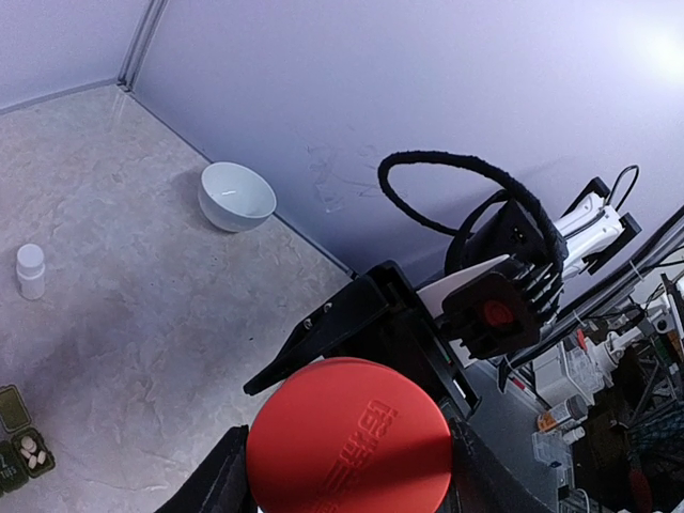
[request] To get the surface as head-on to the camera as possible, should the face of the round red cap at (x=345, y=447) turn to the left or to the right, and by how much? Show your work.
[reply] Normal (right, down, forward): [0.02, -0.19, -0.98]
Result: turn it 2 degrees to the left
